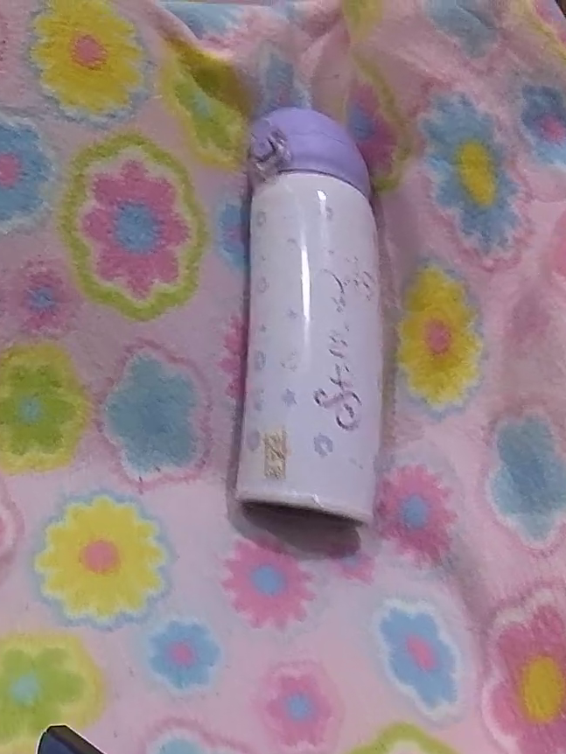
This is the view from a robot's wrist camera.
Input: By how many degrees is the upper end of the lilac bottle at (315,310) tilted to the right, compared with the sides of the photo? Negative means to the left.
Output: 1
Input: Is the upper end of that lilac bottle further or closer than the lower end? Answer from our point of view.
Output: Further.
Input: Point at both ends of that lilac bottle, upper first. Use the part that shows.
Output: (304,109) and (298,512)
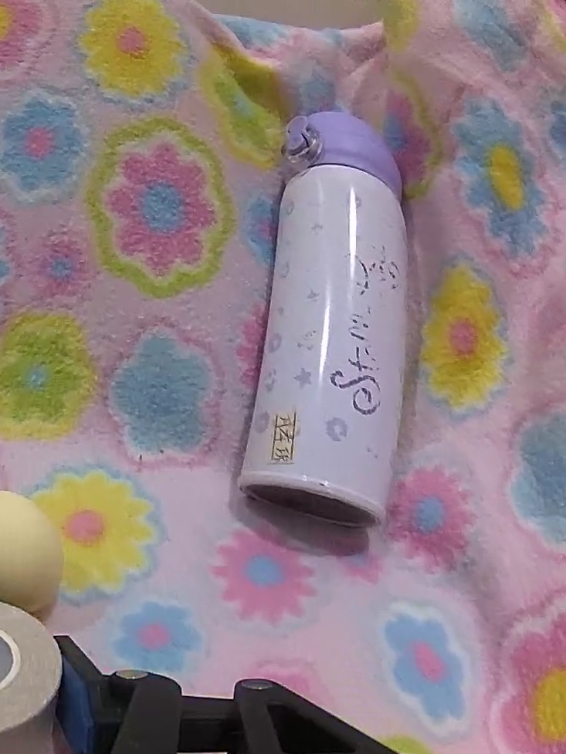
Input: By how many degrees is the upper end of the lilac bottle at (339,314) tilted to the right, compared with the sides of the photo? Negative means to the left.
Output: 5
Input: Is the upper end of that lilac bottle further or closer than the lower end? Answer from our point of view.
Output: Further.
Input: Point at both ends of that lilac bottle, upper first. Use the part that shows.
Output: (341,112) and (306,515)
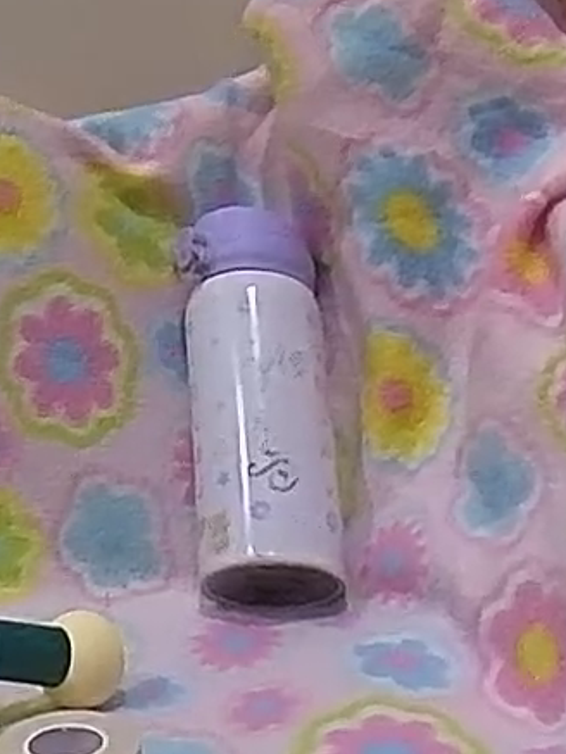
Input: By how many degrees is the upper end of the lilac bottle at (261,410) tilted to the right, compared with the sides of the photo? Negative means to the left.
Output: -7
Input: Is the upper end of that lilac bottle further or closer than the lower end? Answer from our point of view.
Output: Further.
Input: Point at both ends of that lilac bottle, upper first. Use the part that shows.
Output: (232,204) and (280,618)
